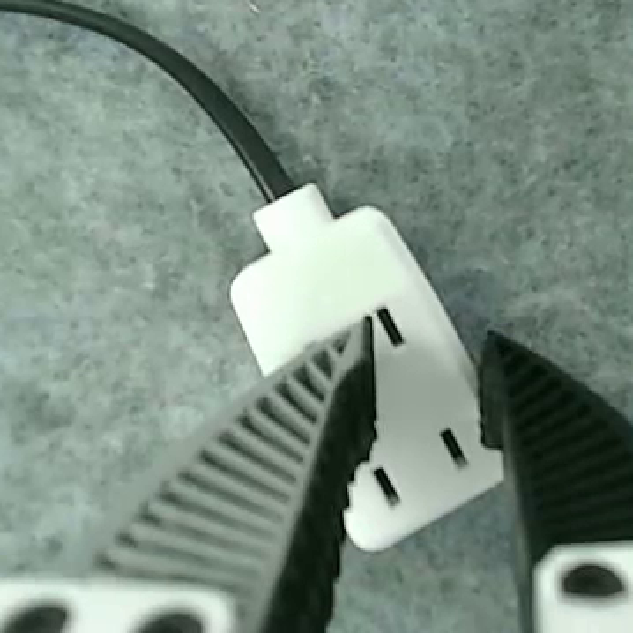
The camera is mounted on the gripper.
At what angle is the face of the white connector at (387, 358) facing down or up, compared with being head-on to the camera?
5° down
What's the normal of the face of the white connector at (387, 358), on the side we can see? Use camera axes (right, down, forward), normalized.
x=-0.18, y=0.04, z=-0.98
